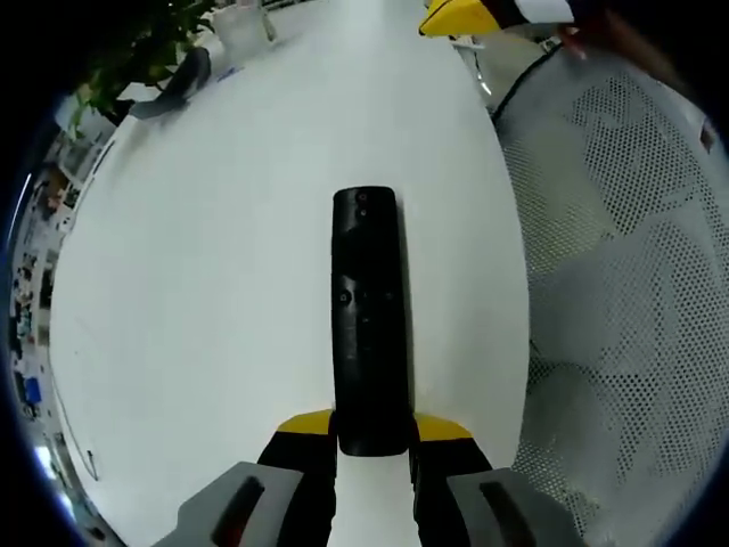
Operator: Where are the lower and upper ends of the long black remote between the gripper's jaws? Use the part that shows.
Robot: [372, 456] and [363, 187]
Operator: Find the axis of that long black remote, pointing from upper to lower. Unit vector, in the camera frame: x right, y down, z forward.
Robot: x=0.03, y=0.97, z=-0.23
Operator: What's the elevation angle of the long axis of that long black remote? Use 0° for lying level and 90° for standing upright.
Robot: 2 deg
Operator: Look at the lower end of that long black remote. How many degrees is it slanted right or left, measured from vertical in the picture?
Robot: Right by 2 deg
